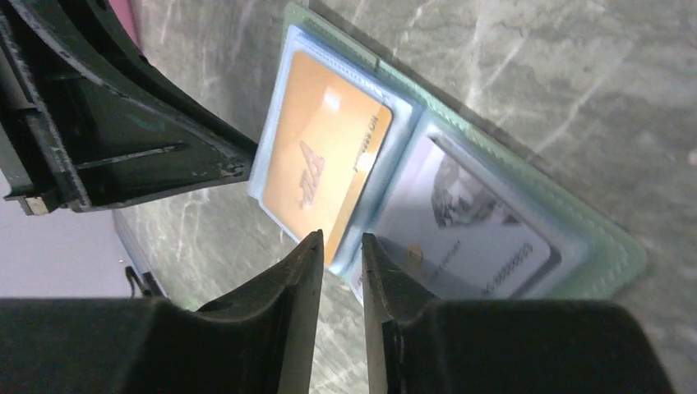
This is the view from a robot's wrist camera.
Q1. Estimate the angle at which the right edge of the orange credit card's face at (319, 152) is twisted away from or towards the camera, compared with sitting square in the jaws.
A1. Towards by 41°

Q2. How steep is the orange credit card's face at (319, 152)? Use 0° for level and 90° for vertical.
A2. 5°

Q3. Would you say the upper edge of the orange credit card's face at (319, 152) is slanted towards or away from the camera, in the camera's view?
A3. Towards

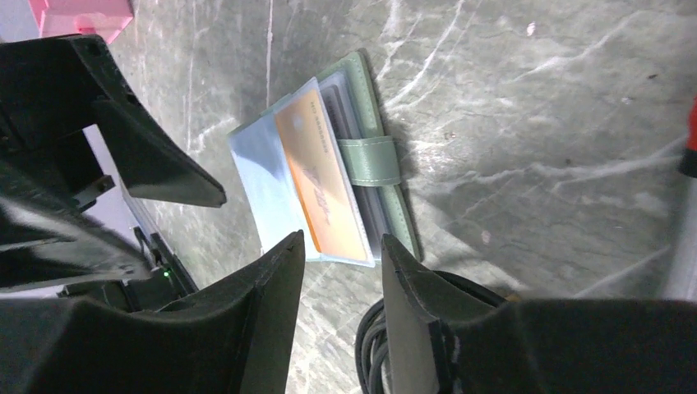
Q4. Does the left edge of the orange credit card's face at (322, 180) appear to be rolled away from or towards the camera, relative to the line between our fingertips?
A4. Away

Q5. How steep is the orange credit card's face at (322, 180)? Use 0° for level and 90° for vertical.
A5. 4°

